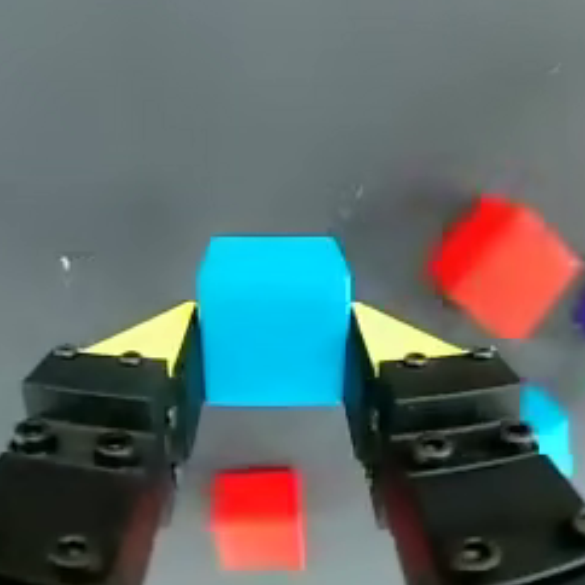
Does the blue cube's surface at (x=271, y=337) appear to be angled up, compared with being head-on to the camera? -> No
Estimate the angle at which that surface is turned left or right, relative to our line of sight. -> Left by 4°
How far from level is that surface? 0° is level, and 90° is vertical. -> 4°
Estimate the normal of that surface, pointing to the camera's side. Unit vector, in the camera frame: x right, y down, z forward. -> x=-0.02, y=0.31, z=-0.95
